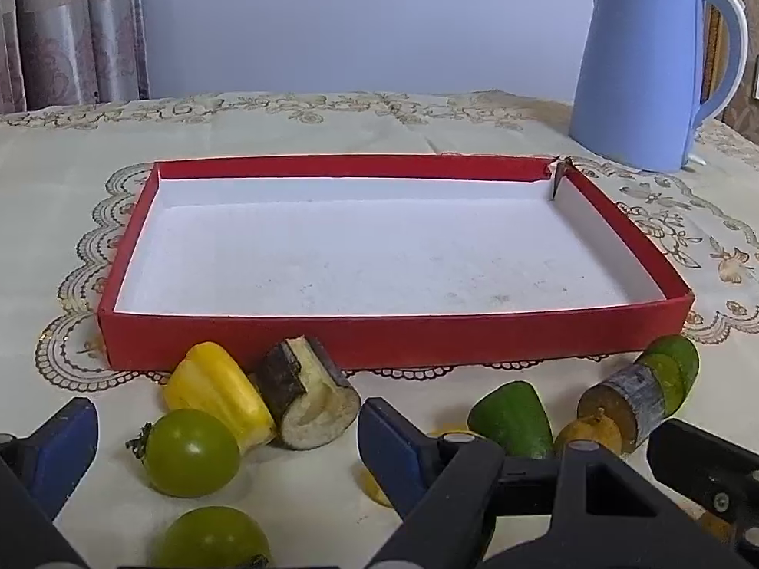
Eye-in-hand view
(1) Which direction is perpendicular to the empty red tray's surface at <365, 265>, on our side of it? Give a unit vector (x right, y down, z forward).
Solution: x=0.11, y=-0.82, z=-0.56
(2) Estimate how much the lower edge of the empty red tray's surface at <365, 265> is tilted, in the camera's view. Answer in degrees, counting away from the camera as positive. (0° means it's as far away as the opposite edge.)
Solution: -57
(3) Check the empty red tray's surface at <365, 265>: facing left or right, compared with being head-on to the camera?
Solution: Right
